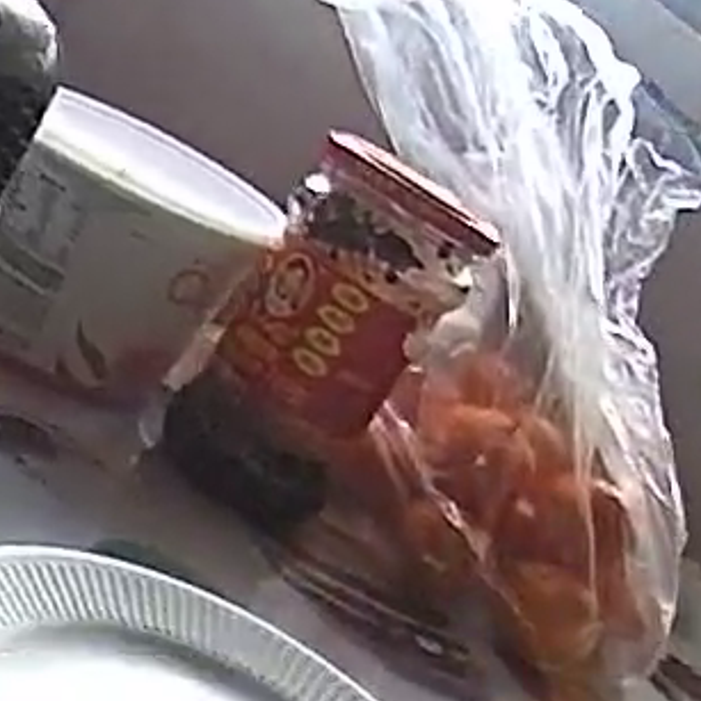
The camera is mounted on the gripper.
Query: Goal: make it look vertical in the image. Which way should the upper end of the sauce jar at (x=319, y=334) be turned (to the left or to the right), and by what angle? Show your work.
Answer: Ends: upper (x=418, y=172); lower (x=218, y=499)
Result: Turn it to the left by 31°.
